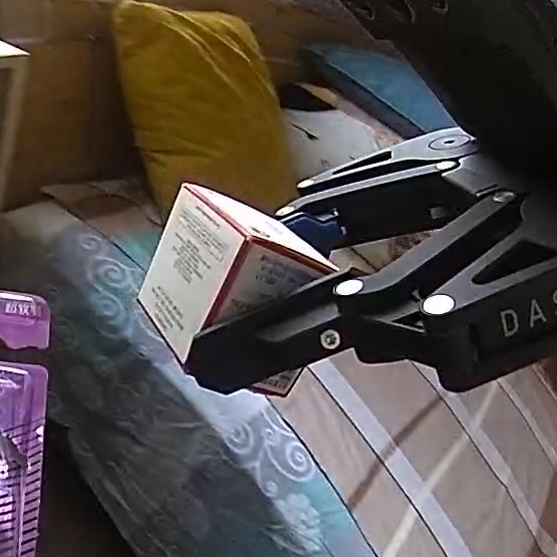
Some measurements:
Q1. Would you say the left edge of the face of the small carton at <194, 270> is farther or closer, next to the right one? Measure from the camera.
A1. farther

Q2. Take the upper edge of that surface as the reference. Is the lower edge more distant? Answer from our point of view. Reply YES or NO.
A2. NO

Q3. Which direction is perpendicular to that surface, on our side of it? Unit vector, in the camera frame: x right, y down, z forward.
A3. (-0.73, -0.25, -0.63)

